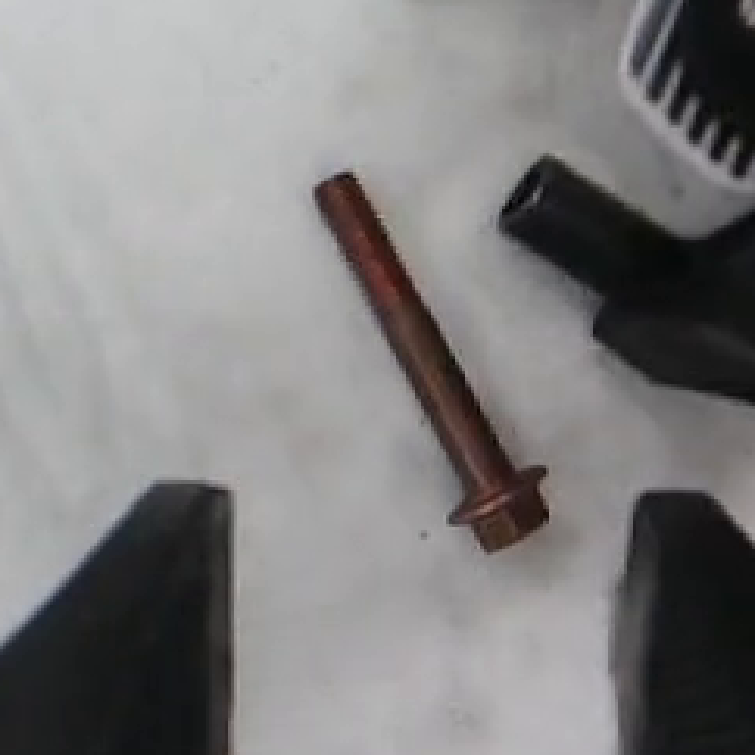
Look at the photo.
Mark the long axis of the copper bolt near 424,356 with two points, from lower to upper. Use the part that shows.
521,539 and 331,178

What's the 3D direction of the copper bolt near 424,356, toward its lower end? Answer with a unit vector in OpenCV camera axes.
(0.47, 0.88, 0.02)

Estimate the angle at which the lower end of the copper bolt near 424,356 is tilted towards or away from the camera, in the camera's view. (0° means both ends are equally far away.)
away from the camera by 1°

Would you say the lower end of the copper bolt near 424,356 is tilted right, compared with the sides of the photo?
yes

